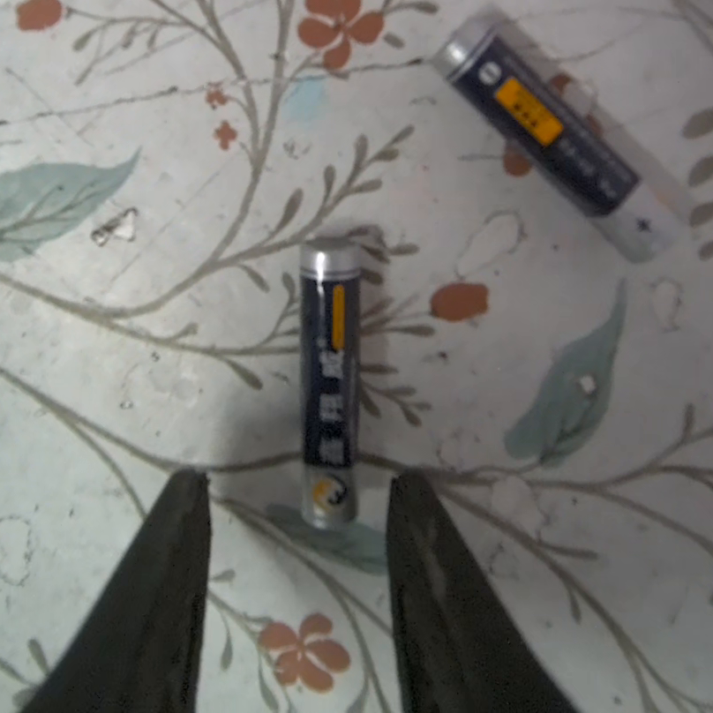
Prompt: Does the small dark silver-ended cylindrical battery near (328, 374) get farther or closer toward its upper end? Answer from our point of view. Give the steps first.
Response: Ends: upper (329, 238); lower (327, 528)
Axis, lower to upper (right, down, forward): [0.03, -0.87, -0.48]
Result: closer

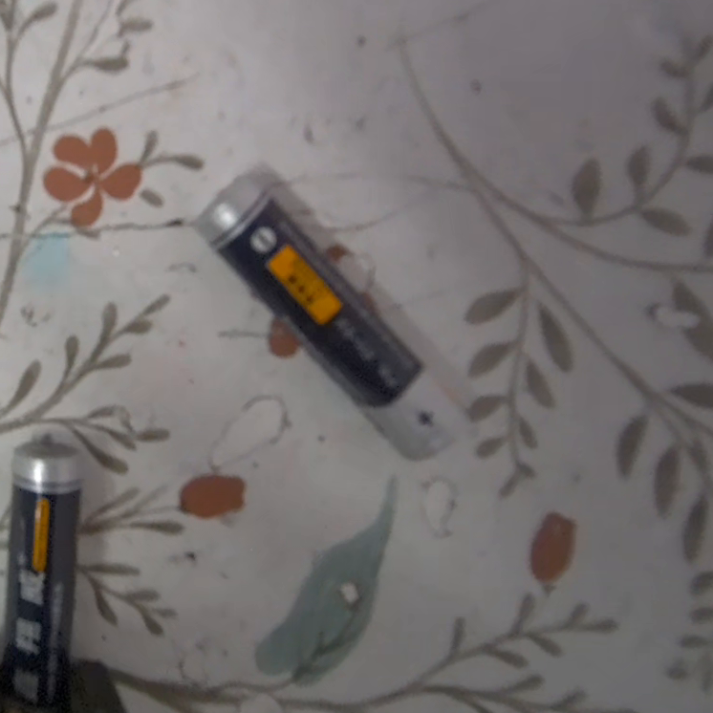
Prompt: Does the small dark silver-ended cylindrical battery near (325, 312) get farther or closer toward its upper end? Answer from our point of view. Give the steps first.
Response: Ends: upper (221, 191); lower (442, 448)
Axis, lower to upper (right, down, forward): [-0.58, -0.70, -0.42]
Result: closer

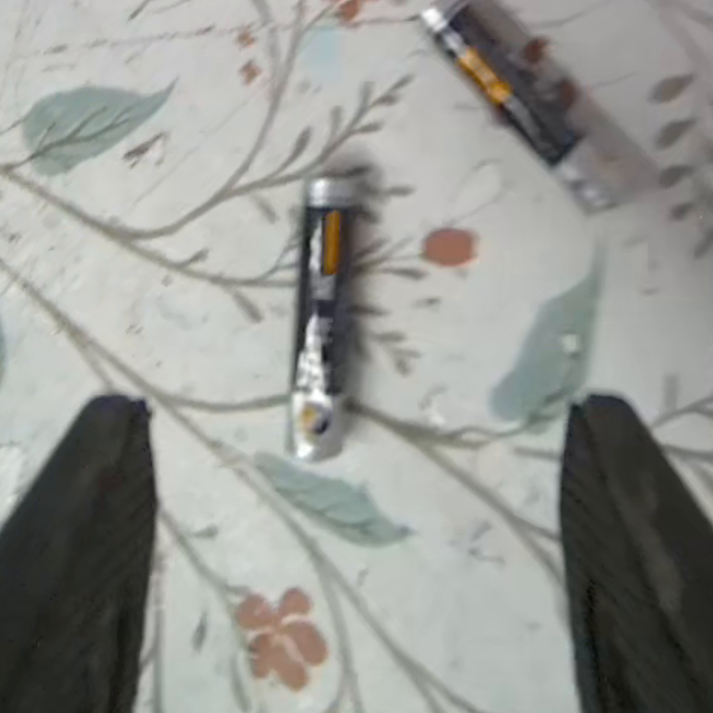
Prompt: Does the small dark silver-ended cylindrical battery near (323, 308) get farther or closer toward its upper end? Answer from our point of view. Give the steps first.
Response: Ends: upper (334, 168); lower (311, 461)
Axis, lower to upper (right, down, forward): [0.08, -0.94, -0.34]
Result: closer

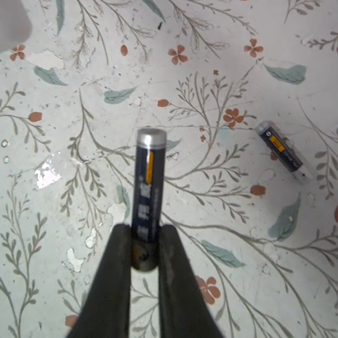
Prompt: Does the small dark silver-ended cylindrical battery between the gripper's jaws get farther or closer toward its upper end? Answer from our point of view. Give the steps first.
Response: Ends: upper (152, 128); lower (142, 271)
Axis, lower to upper (right, down, forward): [0.09, -0.91, -0.40]
Result: closer

